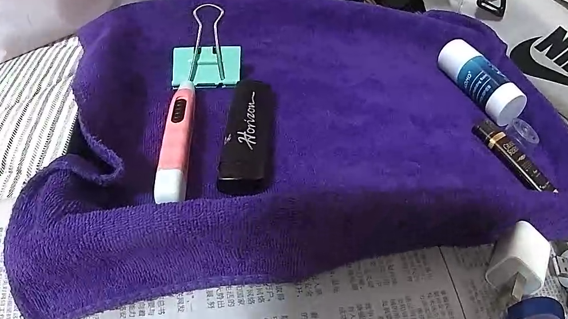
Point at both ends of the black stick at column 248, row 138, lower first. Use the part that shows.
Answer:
column 242, row 195 and column 255, row 81
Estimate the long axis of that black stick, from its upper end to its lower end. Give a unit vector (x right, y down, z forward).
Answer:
x=-0.01, y=0.72, z=-0.69
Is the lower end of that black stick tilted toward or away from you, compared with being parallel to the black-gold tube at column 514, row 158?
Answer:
toward me
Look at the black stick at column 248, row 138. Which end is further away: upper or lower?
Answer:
the upper end
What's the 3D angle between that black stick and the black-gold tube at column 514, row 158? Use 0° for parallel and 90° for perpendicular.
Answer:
38°
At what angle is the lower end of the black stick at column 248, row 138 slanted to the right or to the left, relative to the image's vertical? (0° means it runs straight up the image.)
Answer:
to the left by 6°
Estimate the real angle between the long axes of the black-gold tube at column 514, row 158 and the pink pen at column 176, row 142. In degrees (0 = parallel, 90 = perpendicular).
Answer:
32°
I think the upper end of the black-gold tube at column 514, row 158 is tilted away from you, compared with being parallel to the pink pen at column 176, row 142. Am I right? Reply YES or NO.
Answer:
NO
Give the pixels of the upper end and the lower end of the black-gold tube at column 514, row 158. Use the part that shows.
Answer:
column 477, row 122 and column 549, row 197
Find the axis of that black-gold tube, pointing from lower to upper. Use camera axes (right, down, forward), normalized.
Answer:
x=-0.60, y=-0.62, z=0.50
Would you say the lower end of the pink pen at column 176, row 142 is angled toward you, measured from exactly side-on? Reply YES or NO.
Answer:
YES
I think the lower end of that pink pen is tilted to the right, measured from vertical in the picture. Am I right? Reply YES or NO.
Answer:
NO
